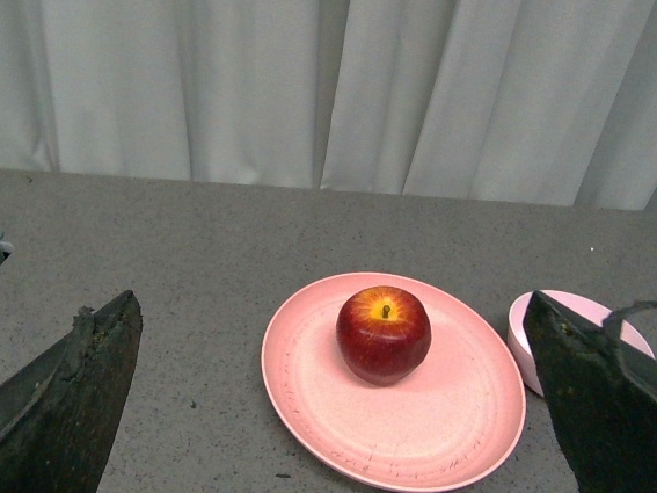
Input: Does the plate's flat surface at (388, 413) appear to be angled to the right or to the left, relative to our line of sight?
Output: right
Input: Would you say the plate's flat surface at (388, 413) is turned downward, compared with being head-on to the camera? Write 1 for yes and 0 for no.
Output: 0
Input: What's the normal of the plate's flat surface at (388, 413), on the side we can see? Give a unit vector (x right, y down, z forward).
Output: x=0.10, y=-0.77, z=-0.63
